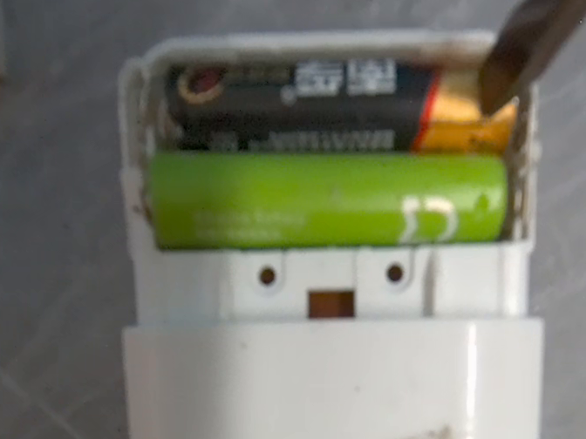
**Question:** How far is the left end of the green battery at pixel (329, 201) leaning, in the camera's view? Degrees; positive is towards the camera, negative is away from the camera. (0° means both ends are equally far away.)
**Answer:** 0

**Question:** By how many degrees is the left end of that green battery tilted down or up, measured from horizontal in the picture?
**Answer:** 0°

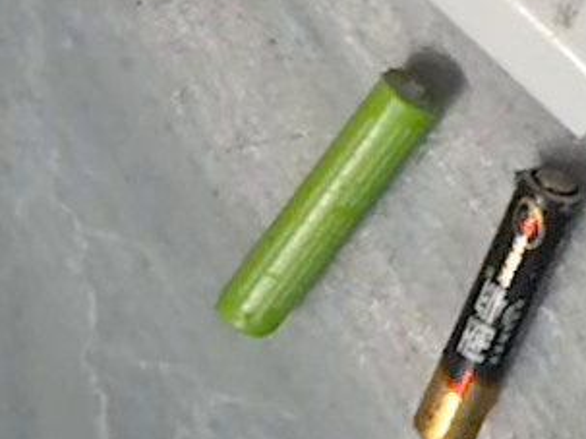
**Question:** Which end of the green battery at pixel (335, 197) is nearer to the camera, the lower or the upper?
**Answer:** the upper end

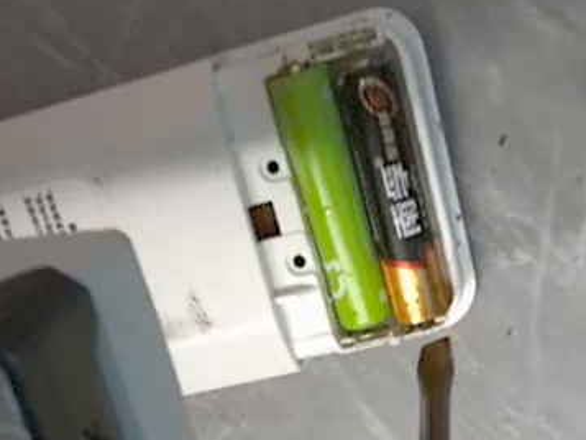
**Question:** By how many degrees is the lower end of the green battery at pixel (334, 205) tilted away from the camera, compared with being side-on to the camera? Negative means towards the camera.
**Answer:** 6

